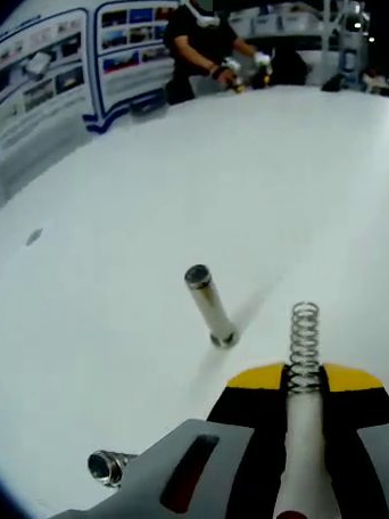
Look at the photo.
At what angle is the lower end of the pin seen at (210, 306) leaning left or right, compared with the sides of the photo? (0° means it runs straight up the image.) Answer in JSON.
{"direction": "right", "degrees": 25}
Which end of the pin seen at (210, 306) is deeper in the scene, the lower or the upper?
The lower end
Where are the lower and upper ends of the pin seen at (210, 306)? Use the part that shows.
(230, 346) and (193, 265)
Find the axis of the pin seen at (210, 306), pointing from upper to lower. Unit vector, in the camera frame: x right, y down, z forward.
(0.27, 0.69, 0.67)
